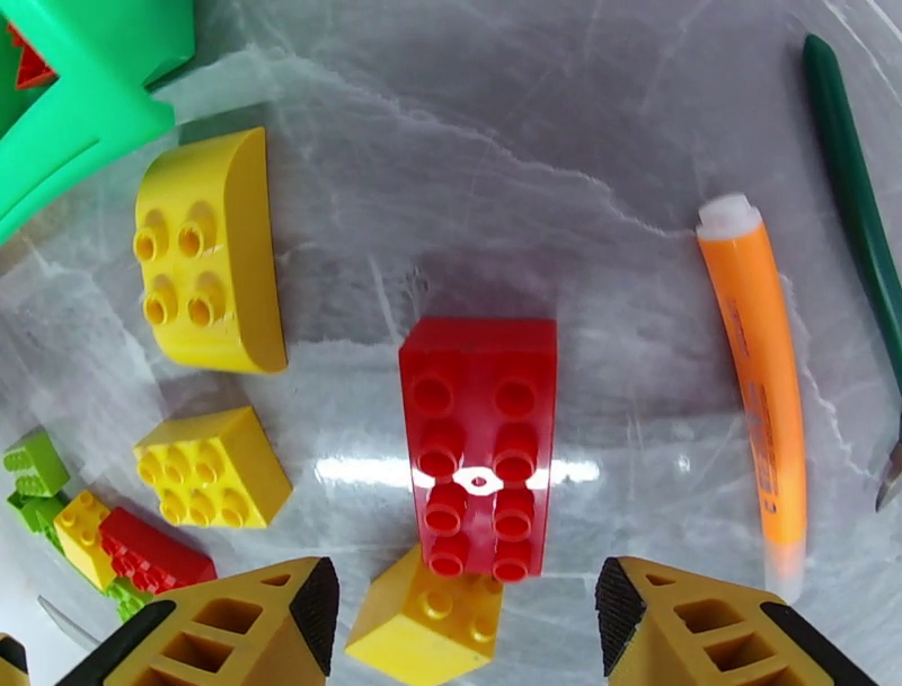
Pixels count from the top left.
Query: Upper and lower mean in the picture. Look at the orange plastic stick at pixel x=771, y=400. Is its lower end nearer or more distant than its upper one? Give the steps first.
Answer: Ends: lower x=783, y=603; upper x=718, y=198
Axis, upper to lower (right, down, forward): x=0.46, y=0.85, z=0.25
Result: More distant
